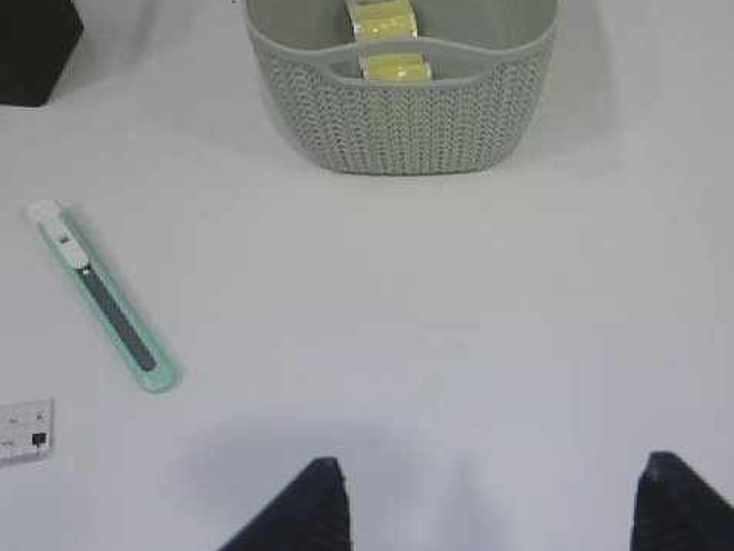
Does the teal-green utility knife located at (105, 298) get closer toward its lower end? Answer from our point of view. yep
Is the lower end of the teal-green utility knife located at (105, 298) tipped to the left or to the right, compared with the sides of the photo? right
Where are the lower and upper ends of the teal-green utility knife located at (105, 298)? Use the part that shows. (167, 389) and (39, 201)
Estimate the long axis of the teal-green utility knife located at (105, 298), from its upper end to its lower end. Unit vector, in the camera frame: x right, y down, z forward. [0.57, 0.68, -0.47]
